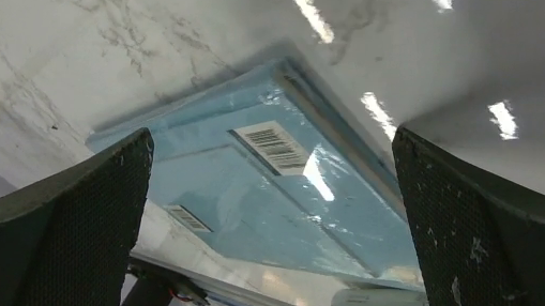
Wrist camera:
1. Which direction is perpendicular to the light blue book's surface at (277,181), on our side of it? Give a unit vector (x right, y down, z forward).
(-0.42, 0.79, -0.45)
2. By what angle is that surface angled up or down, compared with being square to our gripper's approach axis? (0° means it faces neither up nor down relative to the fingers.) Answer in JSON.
{"direction": "down", "degrees": 1}
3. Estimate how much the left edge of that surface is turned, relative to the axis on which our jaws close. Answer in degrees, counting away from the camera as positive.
25
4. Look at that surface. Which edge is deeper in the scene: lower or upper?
Lower
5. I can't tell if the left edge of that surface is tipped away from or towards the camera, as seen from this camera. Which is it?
Away
